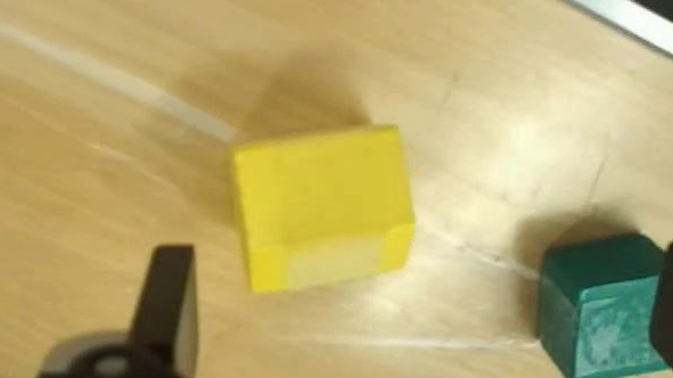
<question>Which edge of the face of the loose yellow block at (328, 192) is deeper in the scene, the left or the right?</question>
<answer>right</answer>
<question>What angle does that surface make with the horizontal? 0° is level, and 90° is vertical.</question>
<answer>29°</answer>
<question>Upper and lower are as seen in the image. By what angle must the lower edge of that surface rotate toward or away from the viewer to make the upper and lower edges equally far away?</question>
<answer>turn it 6° away from the viewer</answer>
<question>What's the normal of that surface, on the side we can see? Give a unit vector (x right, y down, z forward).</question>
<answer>x=0.17, y=-0.10, z=-0.98</answer>
